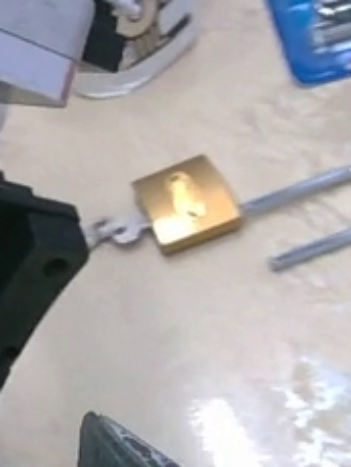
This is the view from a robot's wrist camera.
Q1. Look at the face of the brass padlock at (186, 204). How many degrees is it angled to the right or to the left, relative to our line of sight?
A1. 13° to the left

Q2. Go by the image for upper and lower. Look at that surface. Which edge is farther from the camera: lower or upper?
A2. the upper edge

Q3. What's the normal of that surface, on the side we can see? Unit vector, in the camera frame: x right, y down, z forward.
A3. x=-0.17, y=-0.63, z=-0.76

